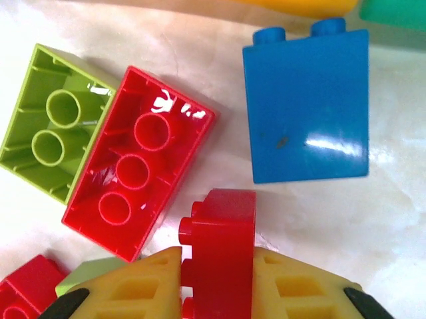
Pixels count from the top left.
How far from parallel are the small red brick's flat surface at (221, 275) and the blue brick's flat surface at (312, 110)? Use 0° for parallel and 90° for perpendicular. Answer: 2°.
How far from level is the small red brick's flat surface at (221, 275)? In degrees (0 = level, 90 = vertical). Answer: 1°.
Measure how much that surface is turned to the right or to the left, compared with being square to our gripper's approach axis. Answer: 9° left.
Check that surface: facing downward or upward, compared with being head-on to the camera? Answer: Down.
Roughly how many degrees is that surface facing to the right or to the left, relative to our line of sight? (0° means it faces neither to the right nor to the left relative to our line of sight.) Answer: 9° left.
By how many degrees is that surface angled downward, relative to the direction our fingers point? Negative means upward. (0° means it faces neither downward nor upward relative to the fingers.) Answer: -14
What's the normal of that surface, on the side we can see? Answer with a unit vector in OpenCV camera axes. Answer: (-0.16, 0.20, -0.97)
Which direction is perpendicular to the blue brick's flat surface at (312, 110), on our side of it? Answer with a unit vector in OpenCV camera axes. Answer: (-0.15, 0.16, -0.98)
